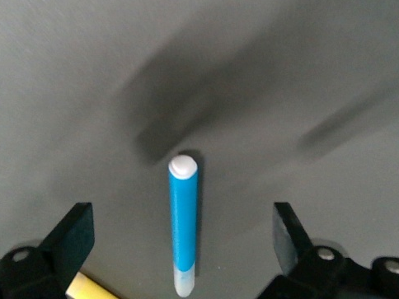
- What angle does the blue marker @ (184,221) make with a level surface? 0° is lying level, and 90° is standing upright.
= 1°
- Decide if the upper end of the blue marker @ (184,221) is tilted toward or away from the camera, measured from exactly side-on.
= Toward the camera
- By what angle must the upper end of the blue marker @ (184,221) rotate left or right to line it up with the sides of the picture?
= 0°
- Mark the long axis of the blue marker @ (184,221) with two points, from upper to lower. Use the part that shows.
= (184,155) and (183,297)
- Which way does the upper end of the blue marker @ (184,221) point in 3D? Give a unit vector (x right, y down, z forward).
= x=0.03, y=-0.75, z=-0.66
